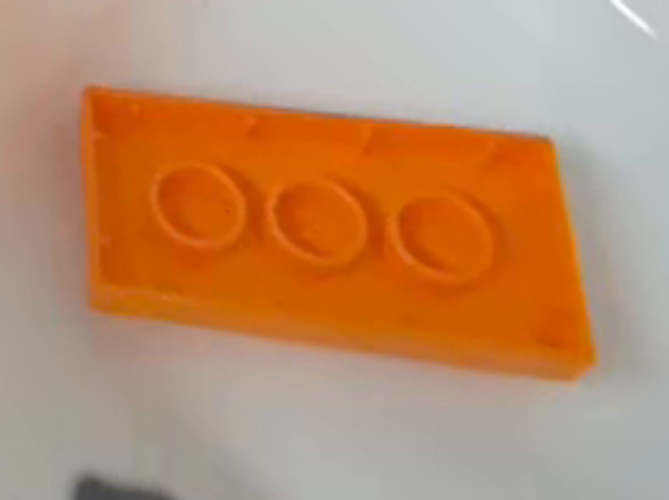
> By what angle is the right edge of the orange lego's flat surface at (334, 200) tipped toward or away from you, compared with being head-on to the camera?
away by 12 degrees
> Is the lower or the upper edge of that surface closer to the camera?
lower
